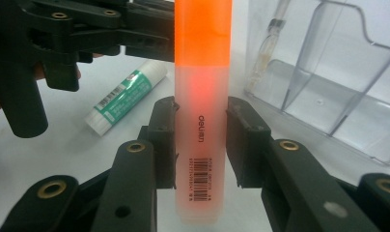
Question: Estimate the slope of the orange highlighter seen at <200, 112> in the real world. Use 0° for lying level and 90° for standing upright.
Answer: 44°

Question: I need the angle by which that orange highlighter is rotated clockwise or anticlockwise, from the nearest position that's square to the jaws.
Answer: 0°

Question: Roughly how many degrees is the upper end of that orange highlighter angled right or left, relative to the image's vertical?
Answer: 1° right

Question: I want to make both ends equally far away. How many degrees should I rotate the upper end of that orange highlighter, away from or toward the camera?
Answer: turn it 12° away from the camera

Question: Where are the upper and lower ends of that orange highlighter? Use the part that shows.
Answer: <202, 0> and <198, 223>

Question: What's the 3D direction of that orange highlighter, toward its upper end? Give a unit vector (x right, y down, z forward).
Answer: (0.01, -0.98, -0.18)

